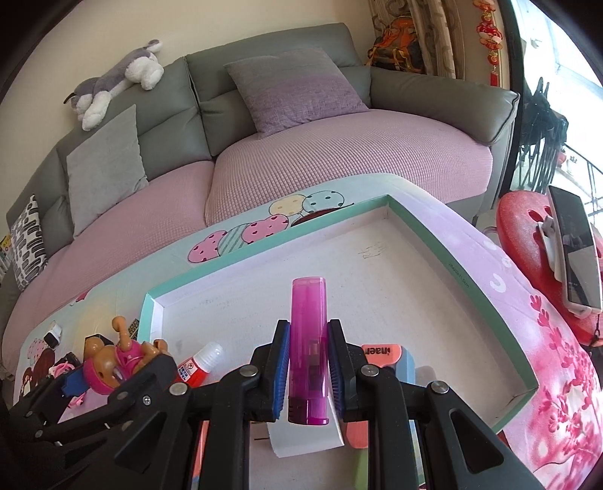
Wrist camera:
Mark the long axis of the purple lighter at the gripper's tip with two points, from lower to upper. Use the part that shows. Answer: (309, 425) and (306, 276)
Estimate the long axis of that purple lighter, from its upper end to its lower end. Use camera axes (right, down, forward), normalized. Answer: (0.01, 0.86, -0.52)
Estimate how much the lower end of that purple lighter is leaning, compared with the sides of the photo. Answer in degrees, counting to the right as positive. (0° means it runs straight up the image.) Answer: 1
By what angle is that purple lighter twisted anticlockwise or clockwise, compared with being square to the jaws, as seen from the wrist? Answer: anticlockwise by 1 deg
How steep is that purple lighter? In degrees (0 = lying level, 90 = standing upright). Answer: 17 deg
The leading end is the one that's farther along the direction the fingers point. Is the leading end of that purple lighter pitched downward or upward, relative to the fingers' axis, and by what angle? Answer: up by 49 deg
